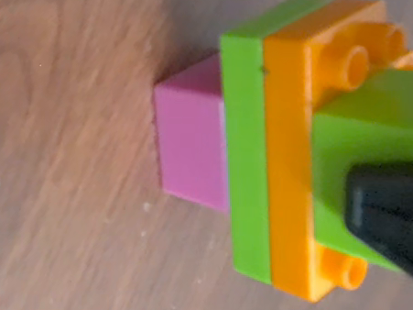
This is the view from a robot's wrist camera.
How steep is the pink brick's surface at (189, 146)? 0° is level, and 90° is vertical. 85 degrees
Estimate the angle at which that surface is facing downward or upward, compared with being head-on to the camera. downward by 27 degrees
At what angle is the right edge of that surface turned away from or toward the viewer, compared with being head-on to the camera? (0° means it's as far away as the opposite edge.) toward the viewer by 32 degrees
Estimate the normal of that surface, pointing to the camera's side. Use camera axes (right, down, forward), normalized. x=-0.48, y=0.40, z=-0.79
